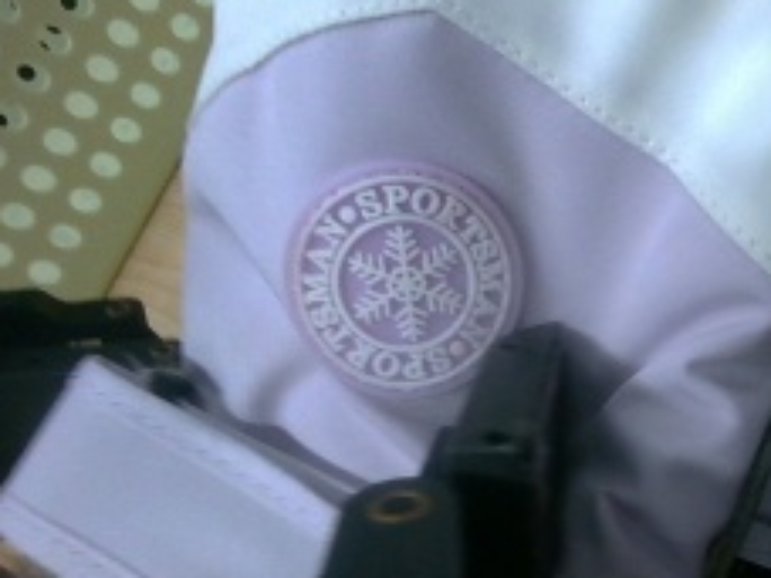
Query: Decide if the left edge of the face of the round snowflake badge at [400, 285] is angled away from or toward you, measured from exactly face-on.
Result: away from me
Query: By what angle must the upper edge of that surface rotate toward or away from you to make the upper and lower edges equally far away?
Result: turn it 6° away from me
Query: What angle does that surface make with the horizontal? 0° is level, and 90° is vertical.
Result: 47°
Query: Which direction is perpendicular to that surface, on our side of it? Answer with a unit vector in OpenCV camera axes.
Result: x=-0.24, y=0.10, z=-0.96
